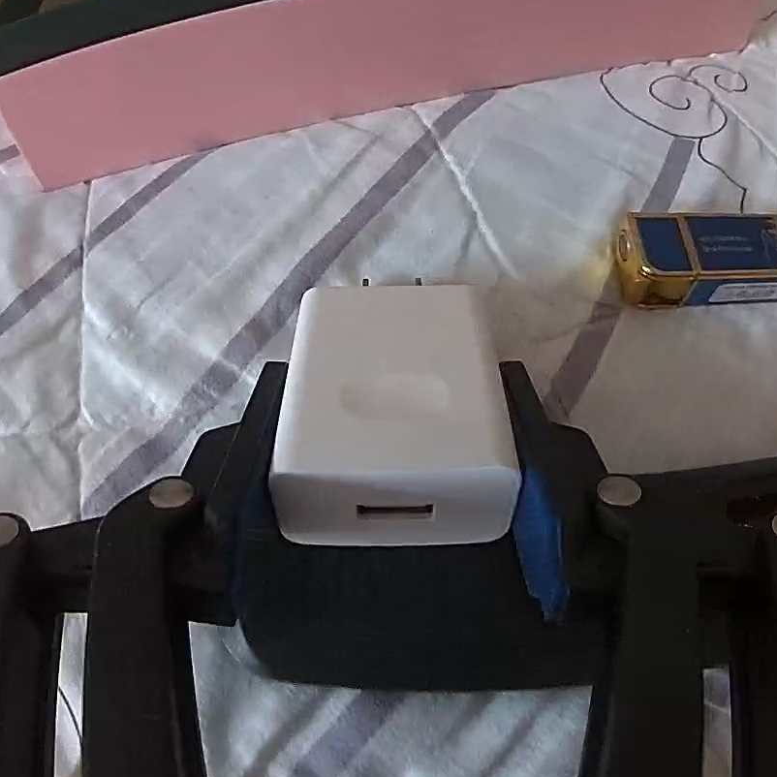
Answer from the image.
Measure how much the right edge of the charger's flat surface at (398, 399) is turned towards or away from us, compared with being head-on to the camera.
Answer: towards by 1 degree
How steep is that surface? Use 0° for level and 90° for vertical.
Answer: 17 degrees
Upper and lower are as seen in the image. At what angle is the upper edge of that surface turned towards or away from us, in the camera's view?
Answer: away by 42 degrees
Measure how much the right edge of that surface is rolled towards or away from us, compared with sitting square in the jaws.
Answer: towards by 2 degrees
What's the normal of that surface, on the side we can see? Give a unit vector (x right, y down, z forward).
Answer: (-0.02, -0.68, -0.73)
